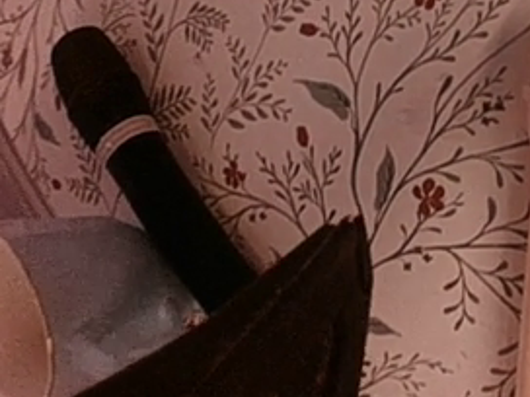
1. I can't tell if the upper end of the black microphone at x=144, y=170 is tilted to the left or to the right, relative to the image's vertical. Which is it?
left
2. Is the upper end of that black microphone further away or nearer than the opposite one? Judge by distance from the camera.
further away
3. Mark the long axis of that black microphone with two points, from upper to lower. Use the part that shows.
x=68, y=33 and x=233, y=297
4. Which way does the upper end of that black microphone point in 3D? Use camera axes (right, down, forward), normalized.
[-0.59, -0.79, 0.18]
